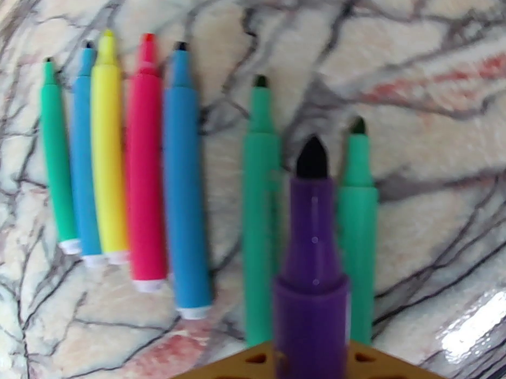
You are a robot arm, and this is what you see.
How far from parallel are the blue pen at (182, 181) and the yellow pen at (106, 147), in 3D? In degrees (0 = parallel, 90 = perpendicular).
6 deg
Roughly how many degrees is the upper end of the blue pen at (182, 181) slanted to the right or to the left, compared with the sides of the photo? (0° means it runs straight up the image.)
3 deg left
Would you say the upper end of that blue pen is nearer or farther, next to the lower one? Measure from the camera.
farther
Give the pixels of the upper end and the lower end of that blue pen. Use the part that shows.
(183, 42) and (196, 319)
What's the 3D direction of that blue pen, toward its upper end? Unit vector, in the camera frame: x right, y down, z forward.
x=-0.07, y=-0.99, z=0.10
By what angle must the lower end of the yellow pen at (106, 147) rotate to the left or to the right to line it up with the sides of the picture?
turn it 2 deg left
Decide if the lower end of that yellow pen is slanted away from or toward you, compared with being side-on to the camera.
toward
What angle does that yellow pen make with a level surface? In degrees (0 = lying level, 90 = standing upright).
1 deg
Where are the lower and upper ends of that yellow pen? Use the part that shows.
(119, 264) and (109, 30)
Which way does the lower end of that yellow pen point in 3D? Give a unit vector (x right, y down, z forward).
x=0.17, y=0.97, z=-0.15
